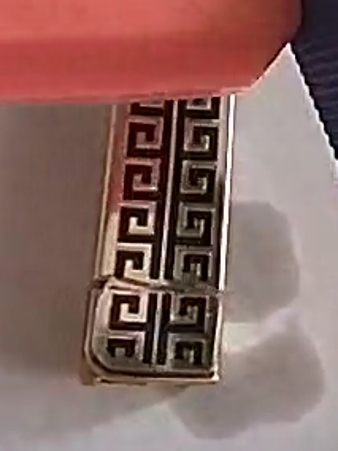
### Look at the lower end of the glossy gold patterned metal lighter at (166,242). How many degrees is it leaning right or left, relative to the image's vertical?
6° left

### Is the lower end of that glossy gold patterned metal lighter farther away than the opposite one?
no

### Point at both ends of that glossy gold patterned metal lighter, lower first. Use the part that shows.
(147,386) and (180,95)

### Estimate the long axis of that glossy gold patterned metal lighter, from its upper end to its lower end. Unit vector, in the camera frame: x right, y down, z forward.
(-0.08, 0.98, -0.16)

